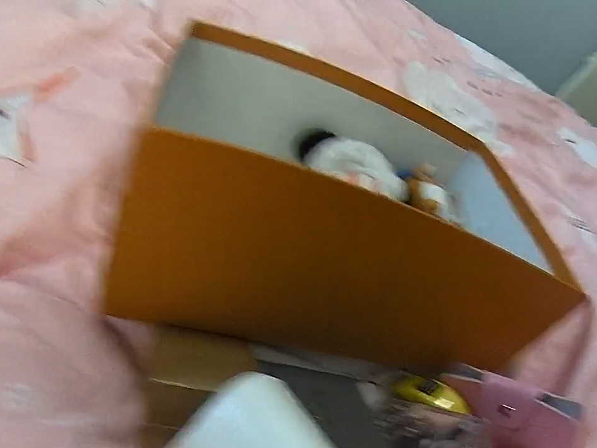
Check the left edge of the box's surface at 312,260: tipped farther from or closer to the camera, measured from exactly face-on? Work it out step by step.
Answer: Normal (right, down, forward): (0.12, 0.60, -0.79)
Result: Closer.
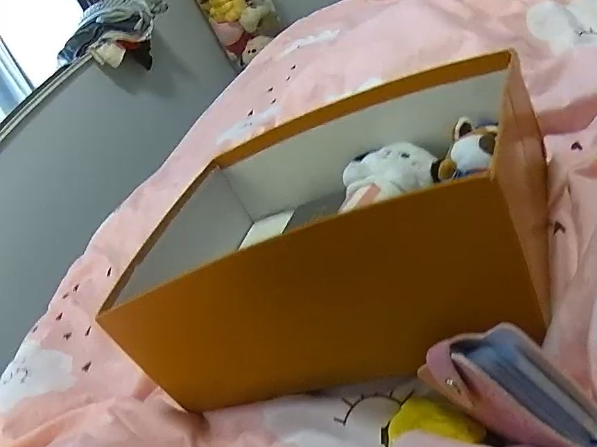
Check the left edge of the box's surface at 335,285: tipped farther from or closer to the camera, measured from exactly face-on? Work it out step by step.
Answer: Normal (right, down, forward): (-0.31, 0.57, -0.76)
Result: Farther.
